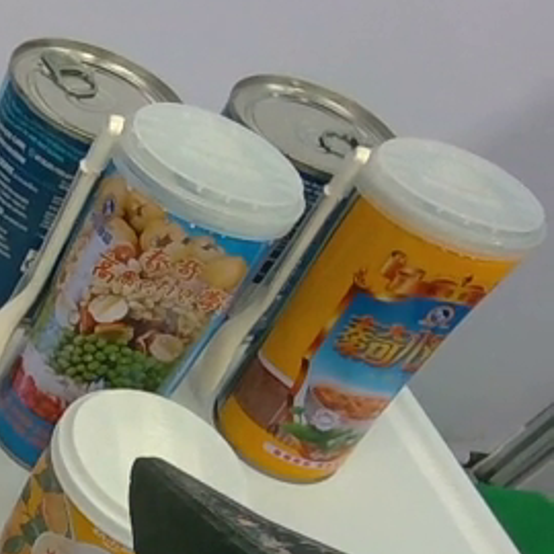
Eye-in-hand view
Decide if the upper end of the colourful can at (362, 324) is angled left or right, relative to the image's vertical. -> right
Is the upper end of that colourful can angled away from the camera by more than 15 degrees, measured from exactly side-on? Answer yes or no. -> no
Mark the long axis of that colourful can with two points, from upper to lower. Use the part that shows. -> (487, 162) and (254, 466)
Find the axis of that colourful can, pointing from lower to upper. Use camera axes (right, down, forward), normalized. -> (0.43, -0.76, -0.48)
